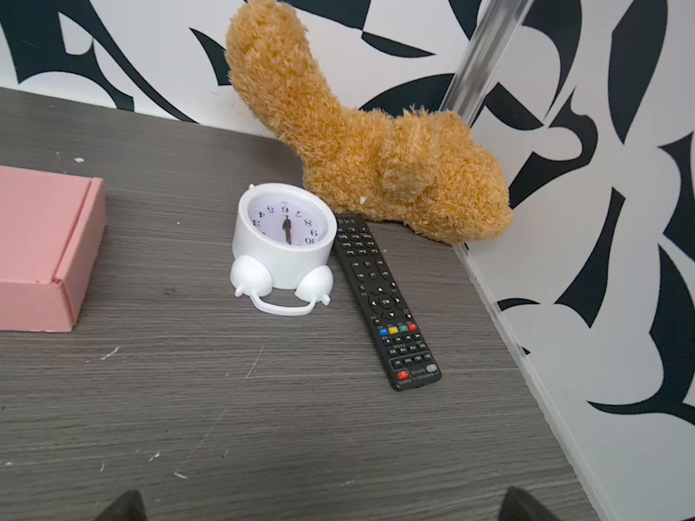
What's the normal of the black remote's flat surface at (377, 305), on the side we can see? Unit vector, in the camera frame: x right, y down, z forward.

(0.34, -0.69, -0.65)

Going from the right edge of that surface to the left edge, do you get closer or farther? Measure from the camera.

closer

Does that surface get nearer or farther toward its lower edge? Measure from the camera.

nearer

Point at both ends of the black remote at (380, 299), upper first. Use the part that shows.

(339, 212) and (421, 388)

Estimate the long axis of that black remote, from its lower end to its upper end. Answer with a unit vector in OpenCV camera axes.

(-0.34, -0.72, 0.60)

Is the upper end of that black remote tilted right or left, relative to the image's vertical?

left

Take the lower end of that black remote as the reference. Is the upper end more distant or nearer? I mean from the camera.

more distant

